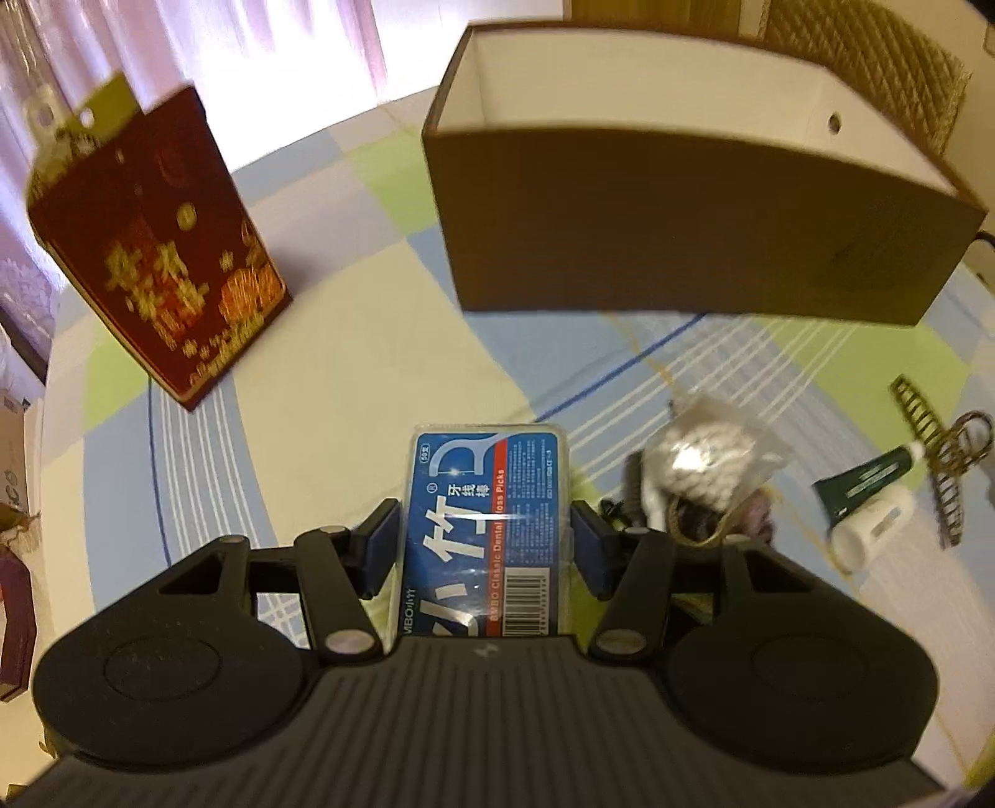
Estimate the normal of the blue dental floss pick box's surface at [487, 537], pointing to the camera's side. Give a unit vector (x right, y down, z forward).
x=-0.09, y=-0.50, z=-0.86
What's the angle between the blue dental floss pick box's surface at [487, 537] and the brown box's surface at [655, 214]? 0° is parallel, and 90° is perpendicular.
90°
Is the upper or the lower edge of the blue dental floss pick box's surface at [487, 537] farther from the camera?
The upper edge
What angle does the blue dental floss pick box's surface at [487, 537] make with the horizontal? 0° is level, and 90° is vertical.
1°
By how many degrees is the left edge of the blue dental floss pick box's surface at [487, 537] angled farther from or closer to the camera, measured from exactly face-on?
Farther from the camera by 7°
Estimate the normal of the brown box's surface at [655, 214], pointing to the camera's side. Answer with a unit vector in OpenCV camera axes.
x=-0.05, y=0.87, z=-0.49
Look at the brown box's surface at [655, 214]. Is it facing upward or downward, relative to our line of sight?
Downward
